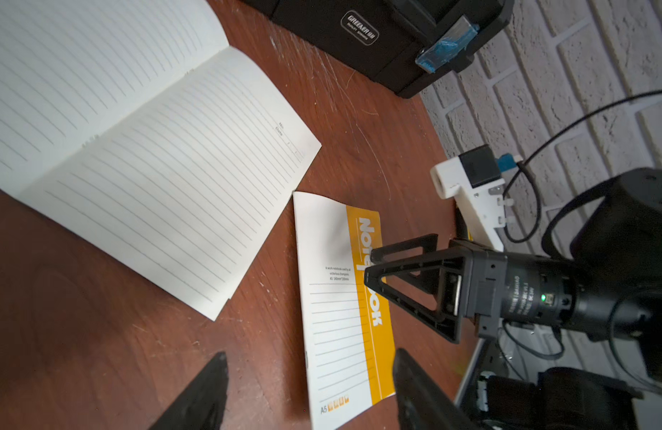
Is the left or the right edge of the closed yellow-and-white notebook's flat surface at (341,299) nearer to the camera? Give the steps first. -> Normal (right, down, forward): x=0.64, y=-0.29, z=-0.71
Result: left
